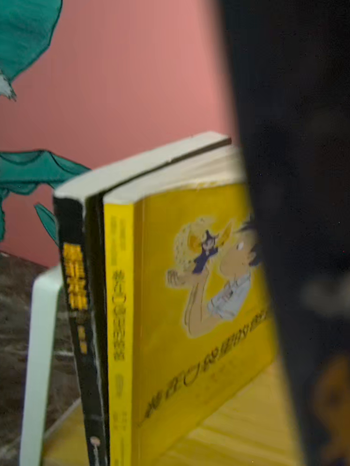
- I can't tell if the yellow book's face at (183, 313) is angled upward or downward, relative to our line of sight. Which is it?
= down
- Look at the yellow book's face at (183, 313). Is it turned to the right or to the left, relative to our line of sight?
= right
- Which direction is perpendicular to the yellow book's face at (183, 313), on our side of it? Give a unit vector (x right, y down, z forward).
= (0.59, 0.40, -0.71)
